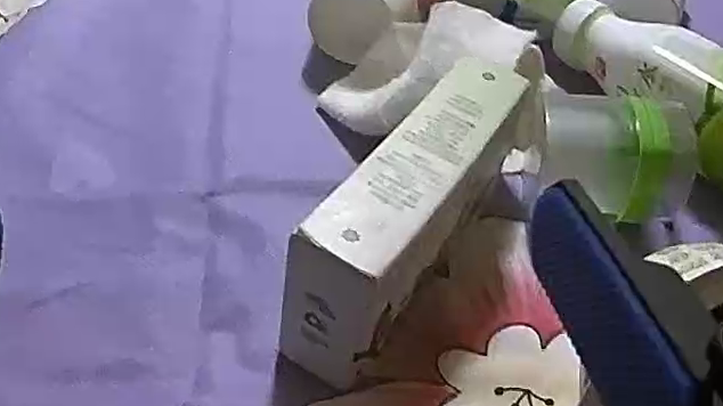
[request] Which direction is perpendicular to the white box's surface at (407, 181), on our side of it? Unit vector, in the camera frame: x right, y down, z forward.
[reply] [0.11, -0.65, -0.75]
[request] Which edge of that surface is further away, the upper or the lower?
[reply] Upper.
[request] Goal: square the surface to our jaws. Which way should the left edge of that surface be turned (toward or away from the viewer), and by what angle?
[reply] 0 degrees.
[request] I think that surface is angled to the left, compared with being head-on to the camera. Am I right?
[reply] No.
